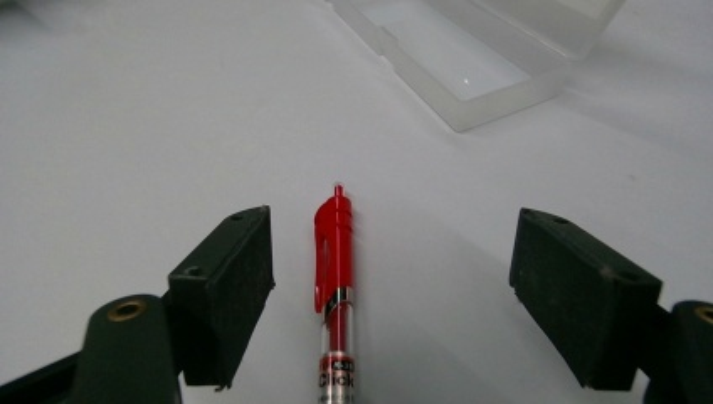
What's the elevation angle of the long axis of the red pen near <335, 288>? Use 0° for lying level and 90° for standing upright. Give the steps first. Ends: lower <339, 403>; upper <331, 186>
Axis, upper to lower (right, down, forward): [0.07, 0.79, -0.61]
Up: [-0.09, -0.63, -0.78]
Result: 1°.
